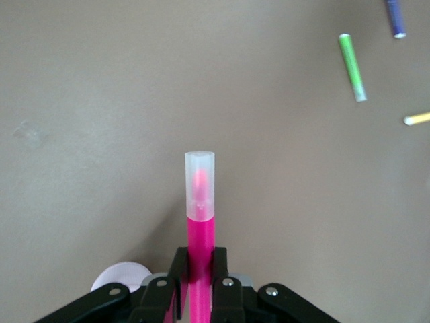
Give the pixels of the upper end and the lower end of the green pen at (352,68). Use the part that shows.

(343,33) and (362,101)

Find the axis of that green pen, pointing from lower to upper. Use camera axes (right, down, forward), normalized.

(-0.30, -0.95, -0.05)

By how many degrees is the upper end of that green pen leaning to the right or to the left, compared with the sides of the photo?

To the left by 15 degrees

